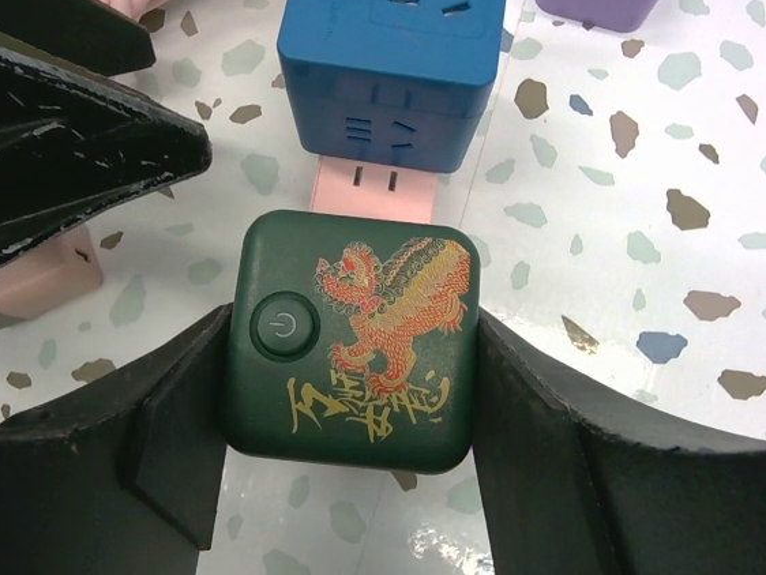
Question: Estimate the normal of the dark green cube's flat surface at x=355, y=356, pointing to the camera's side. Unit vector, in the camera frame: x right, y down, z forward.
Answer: x=0.04, y=-0.19, z=-0.98

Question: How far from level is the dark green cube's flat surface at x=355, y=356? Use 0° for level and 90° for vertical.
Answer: 2 degrees

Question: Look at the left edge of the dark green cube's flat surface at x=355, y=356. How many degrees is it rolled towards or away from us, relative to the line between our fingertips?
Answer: 1 degree away

